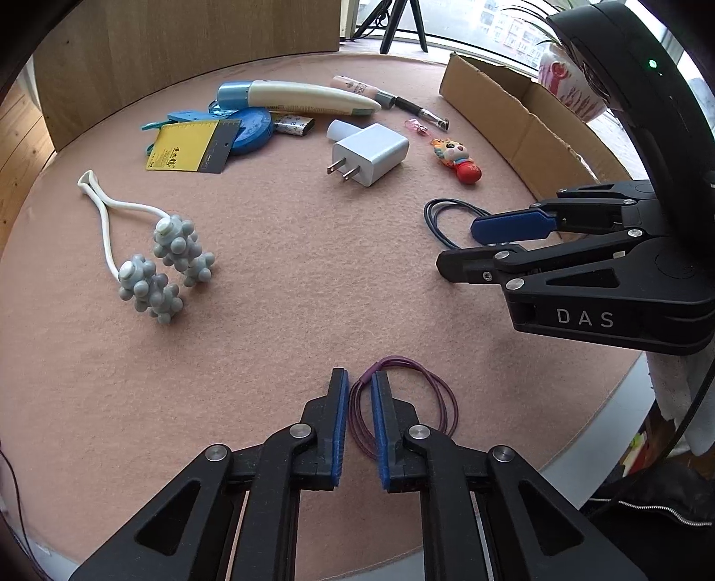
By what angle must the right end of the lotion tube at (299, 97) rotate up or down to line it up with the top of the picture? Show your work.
Ends: right (380, 111); left (217, 94)
Result: turn it 6° up
